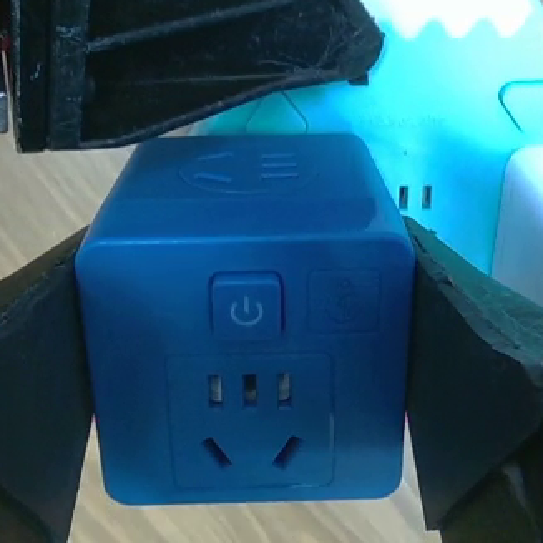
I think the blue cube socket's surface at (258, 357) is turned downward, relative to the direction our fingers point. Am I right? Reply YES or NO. NO
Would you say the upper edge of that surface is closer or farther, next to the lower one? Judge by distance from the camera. Closer
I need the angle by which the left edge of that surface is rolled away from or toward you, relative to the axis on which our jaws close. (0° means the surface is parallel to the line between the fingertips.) 2° toward
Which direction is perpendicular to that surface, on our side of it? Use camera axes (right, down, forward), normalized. (0.02, 0.40, -0.92)
